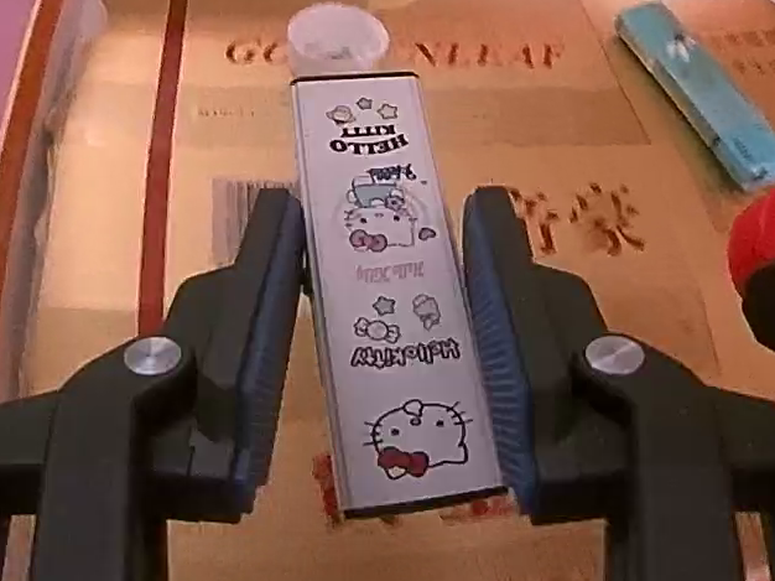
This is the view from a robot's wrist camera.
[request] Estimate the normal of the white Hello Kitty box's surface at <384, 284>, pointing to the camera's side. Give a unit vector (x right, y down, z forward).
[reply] [0.08, -0.31, -0.95]
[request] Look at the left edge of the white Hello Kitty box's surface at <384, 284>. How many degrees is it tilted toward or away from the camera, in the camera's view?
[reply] 4° toward
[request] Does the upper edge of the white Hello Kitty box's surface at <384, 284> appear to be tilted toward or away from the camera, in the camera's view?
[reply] Away
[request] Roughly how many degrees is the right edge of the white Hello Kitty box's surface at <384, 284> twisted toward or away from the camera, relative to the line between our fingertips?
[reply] 4° away
